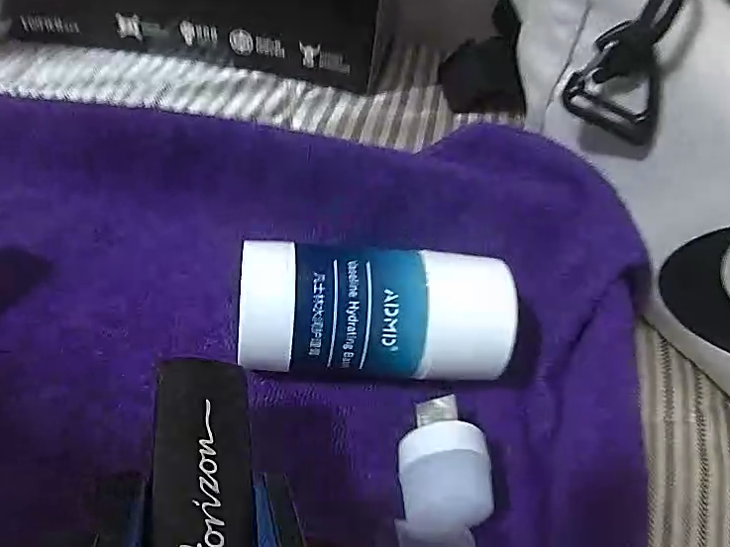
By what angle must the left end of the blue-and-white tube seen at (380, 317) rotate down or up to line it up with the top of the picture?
Turn it 2 degrees down
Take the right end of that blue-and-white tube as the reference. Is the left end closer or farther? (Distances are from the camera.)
Closer
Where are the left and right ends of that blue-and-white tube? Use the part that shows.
(238, 313) and (521, 322)
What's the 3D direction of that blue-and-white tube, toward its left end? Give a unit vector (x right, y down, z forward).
[-0.98, -0.03, -0.18]
